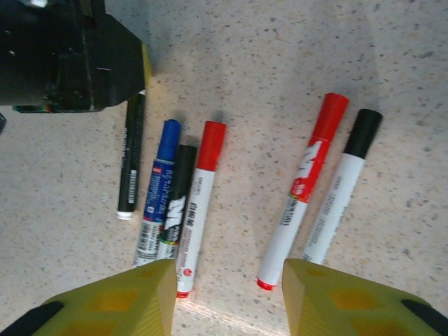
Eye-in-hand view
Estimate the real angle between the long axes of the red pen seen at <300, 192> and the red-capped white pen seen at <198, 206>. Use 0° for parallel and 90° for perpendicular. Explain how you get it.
Ends: lower <263, 288>; upper <337, 94>
Axis, upper to lower (right, down, forward): [-0.33, 0.94, 0.09]
Other ends: upper <215, 121>; lower <179, 297>
Other axis, lower to upper: [0.20, -0.98, -0.04]
Result: 8 degrees
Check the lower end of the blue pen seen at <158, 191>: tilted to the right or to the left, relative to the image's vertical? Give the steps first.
Ends: lower <142, 267>; upper <174, 119>
Result: to the left
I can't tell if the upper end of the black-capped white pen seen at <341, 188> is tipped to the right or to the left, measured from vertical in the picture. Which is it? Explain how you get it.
Ends: upper <372, 110>; lower <311, 262>
Result: to the right
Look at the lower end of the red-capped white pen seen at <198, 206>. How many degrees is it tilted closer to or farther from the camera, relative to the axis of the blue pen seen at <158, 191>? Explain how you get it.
Ends: lower <179, 297>; upper <215, 121>
Axis, upper to lower (right, down, forward): [-0.20, 0.98, 0.04]
Other ends: lower <142, 267>; upper <174, 119>
Other axis, upper to lower: [-0.22, 0.98, 0.01]
Result: 2 degrees farther from the camera
